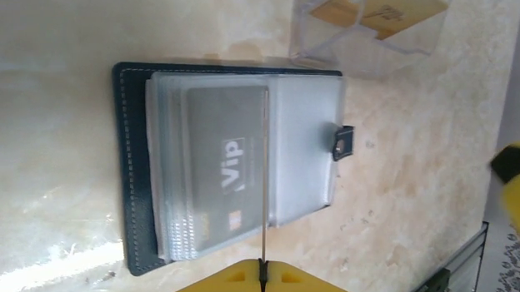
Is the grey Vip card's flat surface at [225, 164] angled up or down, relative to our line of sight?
Down.

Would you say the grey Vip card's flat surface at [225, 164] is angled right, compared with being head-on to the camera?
Yes.

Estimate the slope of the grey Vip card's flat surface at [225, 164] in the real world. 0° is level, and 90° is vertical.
0 degrees.

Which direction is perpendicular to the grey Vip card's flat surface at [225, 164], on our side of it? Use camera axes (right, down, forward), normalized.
x=0.66, y=0.15, z=-0.74

